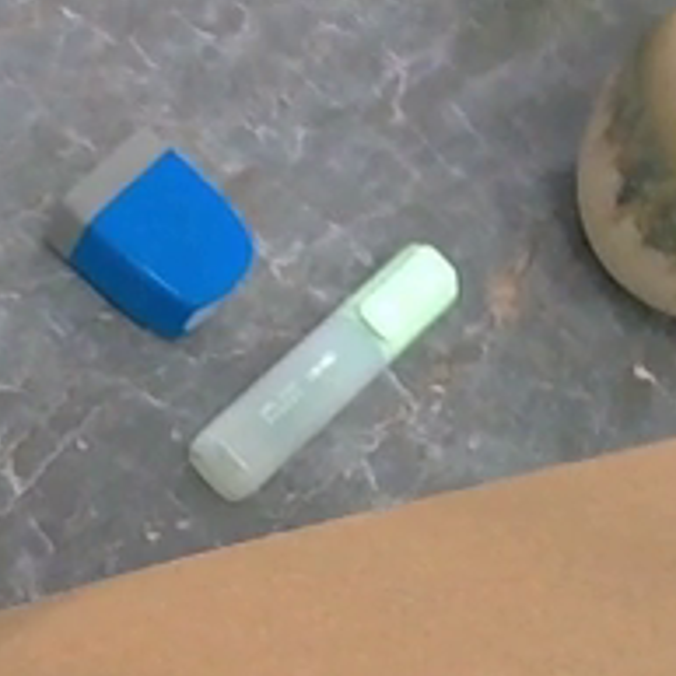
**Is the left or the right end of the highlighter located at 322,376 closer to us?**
Left.

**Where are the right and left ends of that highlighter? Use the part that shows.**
446,262 and 207,481

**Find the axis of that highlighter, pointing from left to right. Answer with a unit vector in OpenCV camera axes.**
x=0.55, y=-0.49, z=0.68

